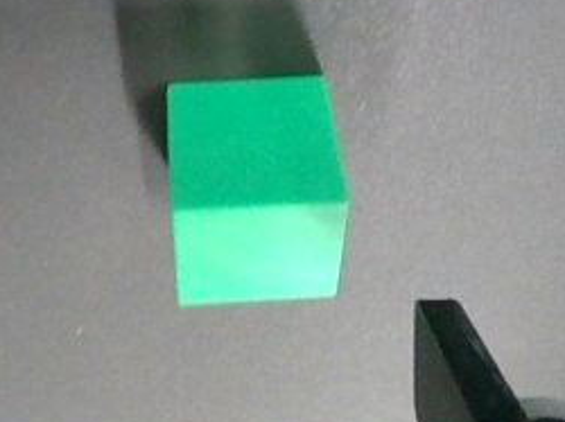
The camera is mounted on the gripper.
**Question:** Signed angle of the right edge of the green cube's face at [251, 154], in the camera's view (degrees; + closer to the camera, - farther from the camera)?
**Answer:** 0

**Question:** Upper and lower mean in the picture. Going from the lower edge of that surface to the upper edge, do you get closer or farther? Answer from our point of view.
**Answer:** farther

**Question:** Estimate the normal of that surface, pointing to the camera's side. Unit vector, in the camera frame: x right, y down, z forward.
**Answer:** x=0.03, y=-0.55, z=-0.84

